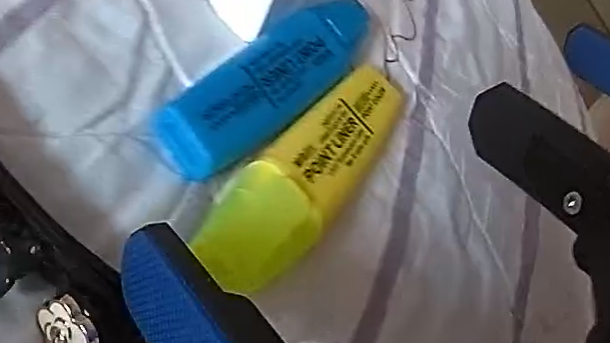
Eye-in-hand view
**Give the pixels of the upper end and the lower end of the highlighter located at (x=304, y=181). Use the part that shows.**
(x=383, y=74) and (x=216, y=280)

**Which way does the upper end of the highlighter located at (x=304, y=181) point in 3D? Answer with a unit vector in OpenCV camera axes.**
(0.43, -0.47, 0.77)

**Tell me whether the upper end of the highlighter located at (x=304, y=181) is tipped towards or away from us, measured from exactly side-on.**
away from us

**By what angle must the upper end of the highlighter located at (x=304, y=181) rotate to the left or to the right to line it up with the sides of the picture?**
turn it 39 degrees to the left

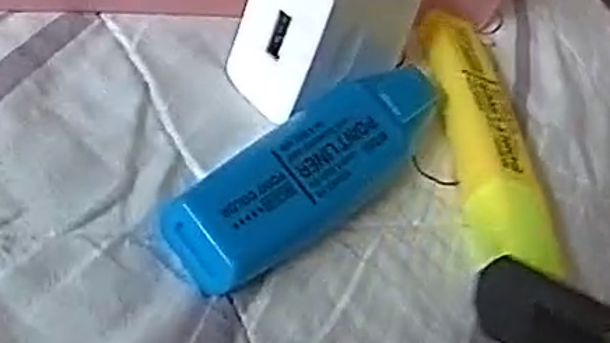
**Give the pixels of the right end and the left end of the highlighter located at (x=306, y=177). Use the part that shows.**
(x=431, y=80) and (x=175, y=268)

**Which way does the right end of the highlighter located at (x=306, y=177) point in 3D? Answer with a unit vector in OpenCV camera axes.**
(0.54, -0.35, 0.76)

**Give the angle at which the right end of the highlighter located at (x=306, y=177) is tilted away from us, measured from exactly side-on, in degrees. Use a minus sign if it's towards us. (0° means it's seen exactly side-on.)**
52

